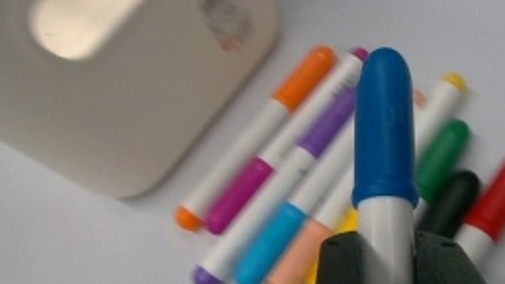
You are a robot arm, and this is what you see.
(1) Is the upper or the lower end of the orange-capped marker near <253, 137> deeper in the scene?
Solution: Upper.
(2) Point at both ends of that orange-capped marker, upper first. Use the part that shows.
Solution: <329, 48> and <179, 225>
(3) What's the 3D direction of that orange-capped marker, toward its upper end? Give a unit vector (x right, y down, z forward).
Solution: (0.63, -0.74, 0.22)
